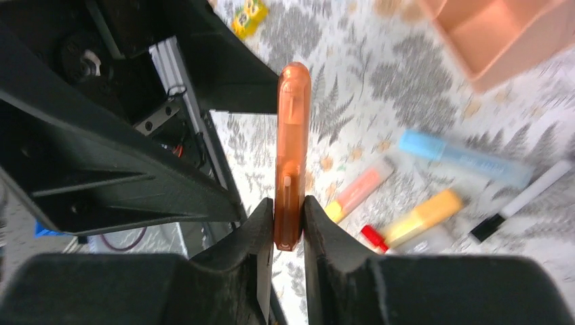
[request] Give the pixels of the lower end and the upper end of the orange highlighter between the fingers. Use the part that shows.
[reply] (285, 251) and (296, 61)
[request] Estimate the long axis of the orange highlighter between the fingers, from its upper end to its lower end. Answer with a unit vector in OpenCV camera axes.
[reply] (-0.05, 0.95, 0.31)
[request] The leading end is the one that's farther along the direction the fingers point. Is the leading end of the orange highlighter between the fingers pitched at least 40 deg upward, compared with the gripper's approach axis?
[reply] yes
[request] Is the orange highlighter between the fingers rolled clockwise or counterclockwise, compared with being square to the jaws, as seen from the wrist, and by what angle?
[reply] CW by 4 deg
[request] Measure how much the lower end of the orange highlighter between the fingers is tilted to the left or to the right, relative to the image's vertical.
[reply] left by 3 deg
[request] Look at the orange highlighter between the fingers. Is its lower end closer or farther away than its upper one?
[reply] farther away
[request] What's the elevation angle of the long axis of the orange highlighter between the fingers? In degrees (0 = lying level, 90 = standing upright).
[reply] 23 deg
